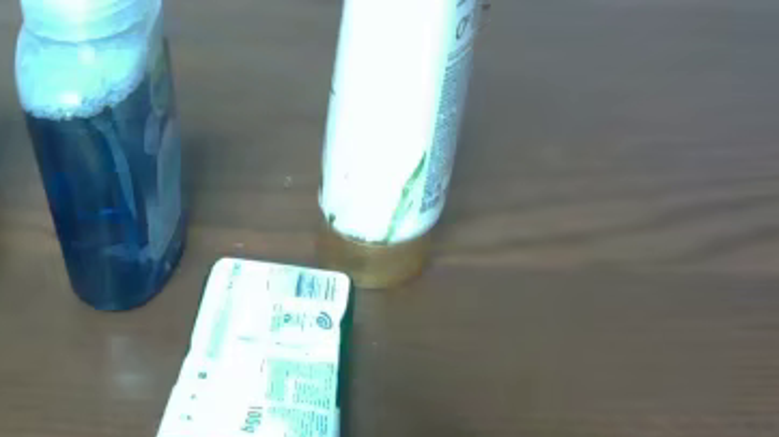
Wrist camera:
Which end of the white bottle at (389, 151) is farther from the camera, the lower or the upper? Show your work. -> Ends: lower (369, 286); upper (412, 0)
Axis, upper to lower (right, down, forward): (-0.11, 0.83, 0.54)
Result: The lower end
